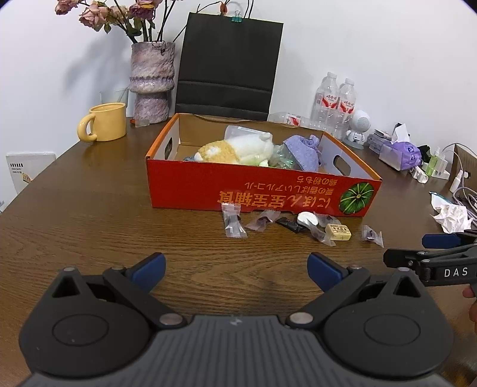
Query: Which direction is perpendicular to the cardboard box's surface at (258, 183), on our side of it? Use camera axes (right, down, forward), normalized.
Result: [0.08, 0.59, -0.80]
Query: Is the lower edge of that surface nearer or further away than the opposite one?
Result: further away
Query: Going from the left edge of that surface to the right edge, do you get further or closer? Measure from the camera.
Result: further
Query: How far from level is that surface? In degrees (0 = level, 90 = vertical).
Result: 87 deg
